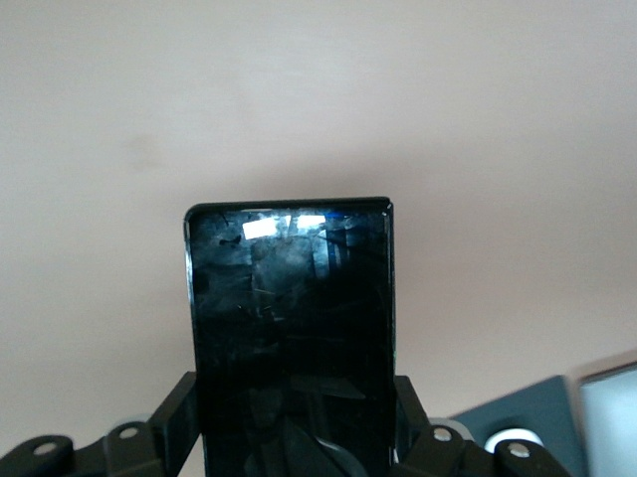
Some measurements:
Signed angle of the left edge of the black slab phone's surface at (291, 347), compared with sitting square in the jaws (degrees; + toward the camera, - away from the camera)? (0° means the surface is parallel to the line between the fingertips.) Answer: -2
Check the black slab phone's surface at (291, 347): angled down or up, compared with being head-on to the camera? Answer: Down.
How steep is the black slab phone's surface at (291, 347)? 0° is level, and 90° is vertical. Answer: 12°.
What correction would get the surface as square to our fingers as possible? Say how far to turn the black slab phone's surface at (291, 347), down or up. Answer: Turn it up by 1°.
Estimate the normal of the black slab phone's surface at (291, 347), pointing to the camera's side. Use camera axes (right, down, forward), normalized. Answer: [-0.05, 0.10, -0.99]
